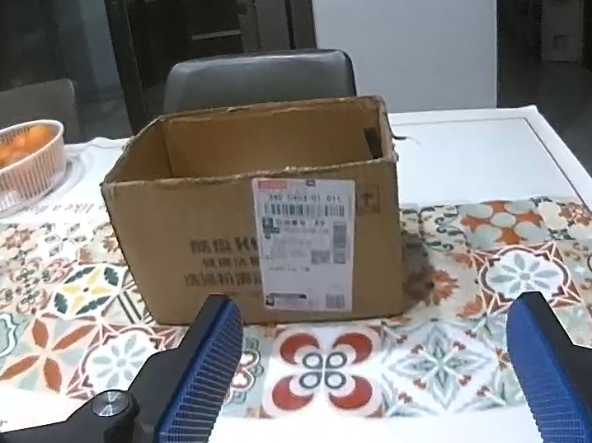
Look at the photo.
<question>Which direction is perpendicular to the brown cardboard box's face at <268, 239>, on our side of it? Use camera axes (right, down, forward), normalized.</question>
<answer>(-0.09, 0.56, -0.83)</answer>
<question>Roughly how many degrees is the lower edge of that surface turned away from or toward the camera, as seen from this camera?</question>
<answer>36 degrees away</answer>
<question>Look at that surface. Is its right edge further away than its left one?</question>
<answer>no</answer>
